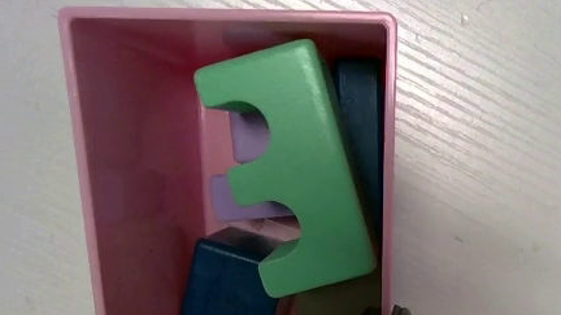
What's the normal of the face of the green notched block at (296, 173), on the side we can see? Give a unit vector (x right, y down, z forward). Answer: (-0.25, 0.07, -0.97)
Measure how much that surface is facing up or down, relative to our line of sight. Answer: down by 6 deg
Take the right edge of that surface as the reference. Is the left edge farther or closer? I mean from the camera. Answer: farther
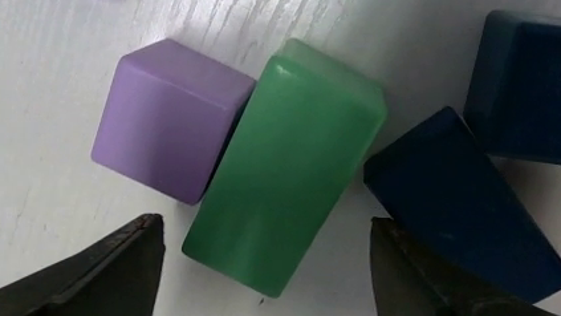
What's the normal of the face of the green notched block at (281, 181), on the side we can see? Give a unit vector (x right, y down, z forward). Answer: (-0.14, 0.34, -0.93)
